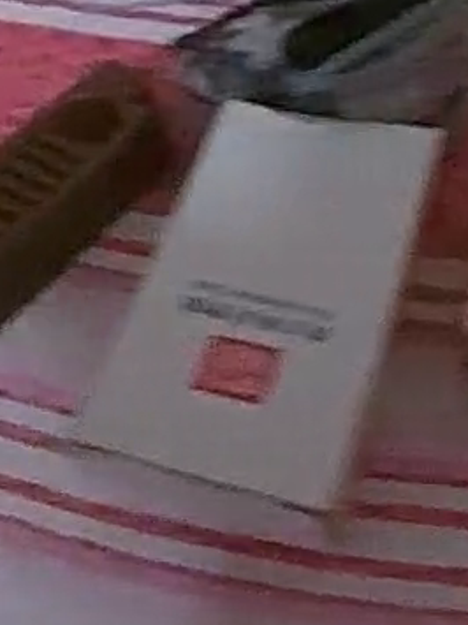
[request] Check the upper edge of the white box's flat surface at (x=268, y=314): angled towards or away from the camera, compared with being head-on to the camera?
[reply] Away
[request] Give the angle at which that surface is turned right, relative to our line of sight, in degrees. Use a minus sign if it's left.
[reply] -6
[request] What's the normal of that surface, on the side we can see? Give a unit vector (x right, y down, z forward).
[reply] x=-0.11, y=-0.50, z=-0.86
